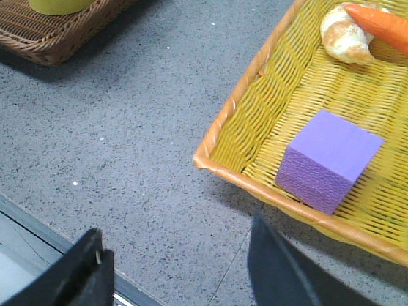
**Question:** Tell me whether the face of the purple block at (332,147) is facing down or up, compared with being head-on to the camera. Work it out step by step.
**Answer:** Normal (right, down, forward): [0.05, -0.61, -0.79]
Result: Up

